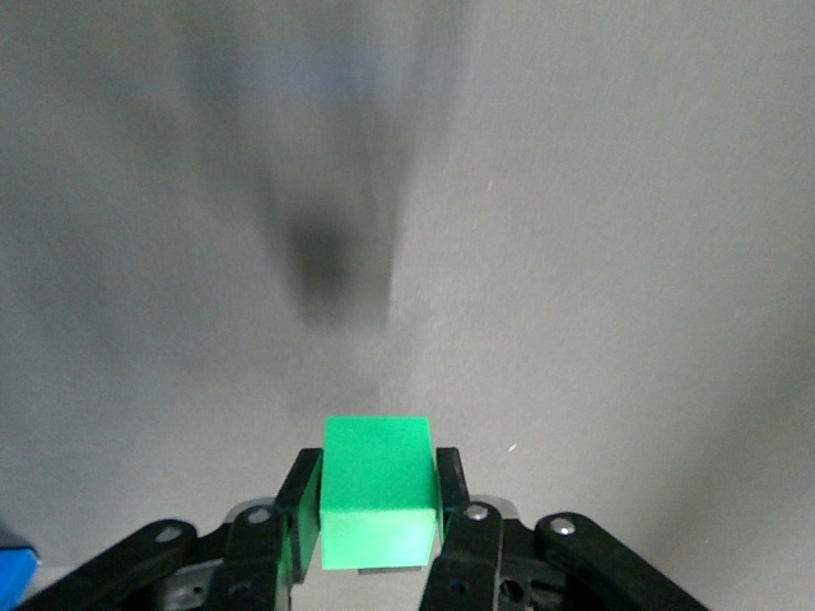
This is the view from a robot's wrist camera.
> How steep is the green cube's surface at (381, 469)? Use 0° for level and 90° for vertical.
89°.
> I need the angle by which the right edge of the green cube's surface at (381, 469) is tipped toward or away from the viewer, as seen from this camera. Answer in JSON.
{"direction": "away", "degrees": 1}
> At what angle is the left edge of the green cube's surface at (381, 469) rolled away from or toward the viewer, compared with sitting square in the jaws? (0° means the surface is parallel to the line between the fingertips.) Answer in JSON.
{"direction": "toward", "degrees": 4}
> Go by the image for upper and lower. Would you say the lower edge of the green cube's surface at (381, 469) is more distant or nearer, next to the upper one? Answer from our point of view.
Nearer.
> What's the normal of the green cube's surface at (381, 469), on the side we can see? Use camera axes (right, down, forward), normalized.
(0.04, -0.84, -0.54)
